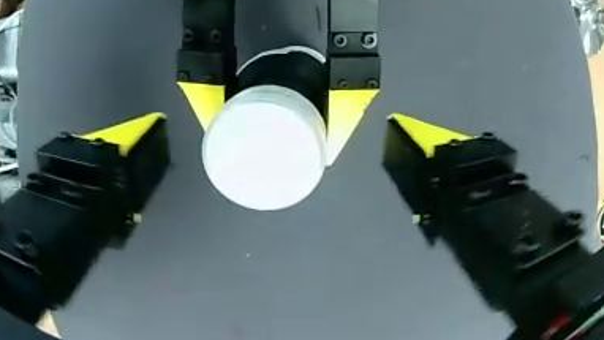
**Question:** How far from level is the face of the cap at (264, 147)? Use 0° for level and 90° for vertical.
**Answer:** 9°

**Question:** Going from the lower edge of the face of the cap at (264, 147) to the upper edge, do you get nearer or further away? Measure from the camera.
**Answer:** nearer

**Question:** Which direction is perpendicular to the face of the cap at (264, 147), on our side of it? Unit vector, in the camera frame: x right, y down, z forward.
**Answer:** [-0.01, 0.31, -0.95]

